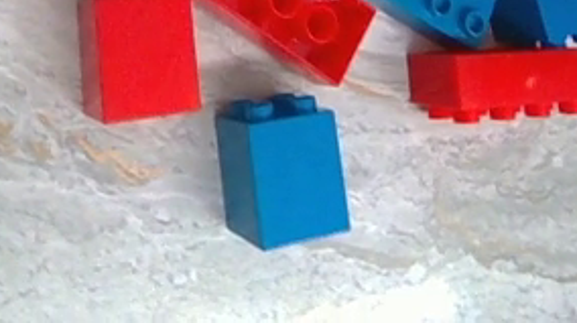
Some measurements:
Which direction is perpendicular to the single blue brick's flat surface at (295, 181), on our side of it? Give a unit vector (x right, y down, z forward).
[0.38, 0.12, -0.91]

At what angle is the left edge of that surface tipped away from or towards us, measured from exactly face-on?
23° towards.

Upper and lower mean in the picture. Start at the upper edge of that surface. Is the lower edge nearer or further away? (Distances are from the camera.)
Further away.

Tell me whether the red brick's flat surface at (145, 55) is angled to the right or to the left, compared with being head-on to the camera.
Right.

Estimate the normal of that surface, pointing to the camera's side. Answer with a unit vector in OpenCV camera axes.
[0.38, 0.14, -0.91]

